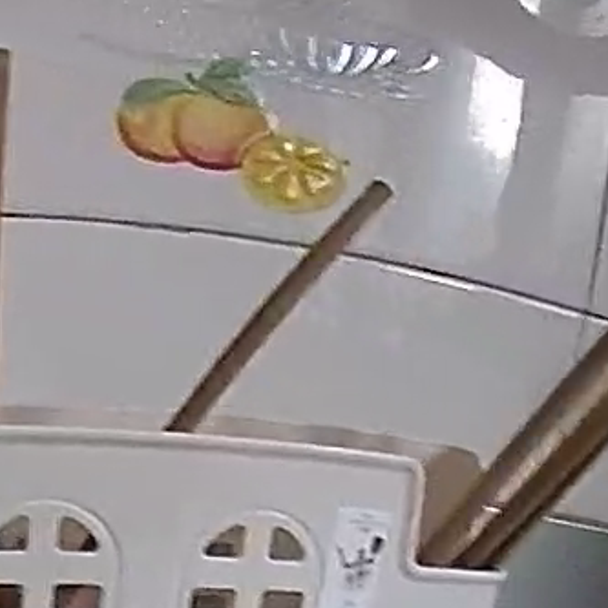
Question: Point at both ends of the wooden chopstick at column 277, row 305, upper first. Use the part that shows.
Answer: column 387, row 184 and column 173, row 433

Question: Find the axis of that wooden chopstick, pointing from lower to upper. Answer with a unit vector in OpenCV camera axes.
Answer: [0.61, -0.79, 0.07]

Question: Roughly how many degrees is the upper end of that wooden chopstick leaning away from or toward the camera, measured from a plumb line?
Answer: Away by 2 degrees.

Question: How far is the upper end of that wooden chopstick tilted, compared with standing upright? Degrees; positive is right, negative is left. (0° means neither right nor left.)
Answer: 30

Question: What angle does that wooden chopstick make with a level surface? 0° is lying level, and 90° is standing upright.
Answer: 60 degrees.

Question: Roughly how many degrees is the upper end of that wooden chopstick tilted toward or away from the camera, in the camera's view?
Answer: Away by 3 degrees.

